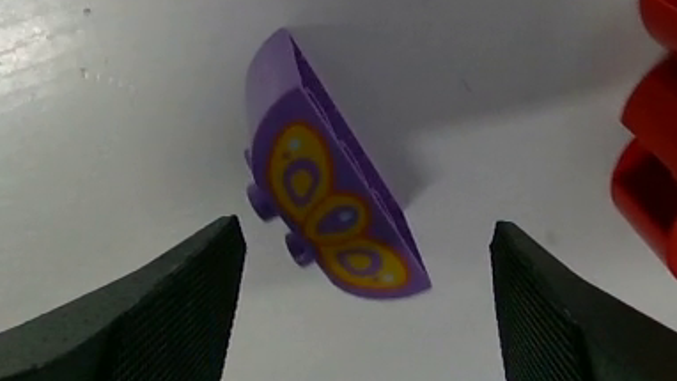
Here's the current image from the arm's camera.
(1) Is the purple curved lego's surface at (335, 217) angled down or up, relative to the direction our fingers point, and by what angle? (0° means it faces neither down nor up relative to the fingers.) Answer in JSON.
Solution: {"direction": "up", "degrees": 22}
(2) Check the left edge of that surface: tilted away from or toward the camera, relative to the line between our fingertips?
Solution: toward
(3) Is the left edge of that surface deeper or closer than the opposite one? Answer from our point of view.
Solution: closer
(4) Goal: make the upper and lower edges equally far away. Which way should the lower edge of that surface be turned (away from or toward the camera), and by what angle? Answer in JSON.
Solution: {"turn": "toward", "degrees": 34}
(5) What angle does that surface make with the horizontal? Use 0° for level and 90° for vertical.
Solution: 2°
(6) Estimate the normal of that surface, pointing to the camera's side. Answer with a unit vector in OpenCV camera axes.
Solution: x=0.18, y=0.52, z=-0.83
